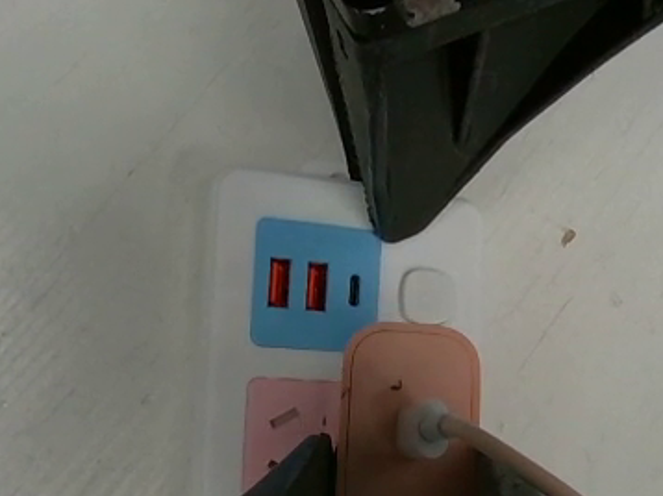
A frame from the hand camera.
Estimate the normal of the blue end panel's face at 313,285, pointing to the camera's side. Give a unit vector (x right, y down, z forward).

(0.23, -0.19, -0.95)

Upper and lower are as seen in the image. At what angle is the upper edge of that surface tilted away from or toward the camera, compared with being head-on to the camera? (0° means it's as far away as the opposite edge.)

Away from the camera by 8°.

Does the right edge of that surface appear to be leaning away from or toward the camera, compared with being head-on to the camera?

Away from the camera.

